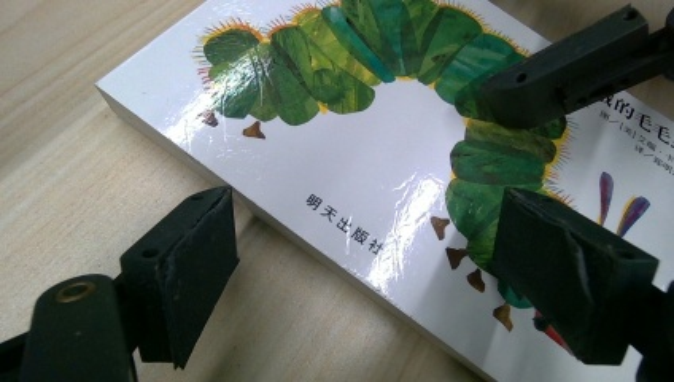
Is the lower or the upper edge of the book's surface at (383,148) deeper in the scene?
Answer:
The upper edge.
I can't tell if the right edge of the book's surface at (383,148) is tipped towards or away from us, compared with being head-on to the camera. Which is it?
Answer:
Away from us.
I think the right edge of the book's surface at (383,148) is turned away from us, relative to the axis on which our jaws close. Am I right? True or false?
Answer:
True.
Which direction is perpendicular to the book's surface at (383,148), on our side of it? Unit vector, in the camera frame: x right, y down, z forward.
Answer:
(0.18, -0.35, -0.92)
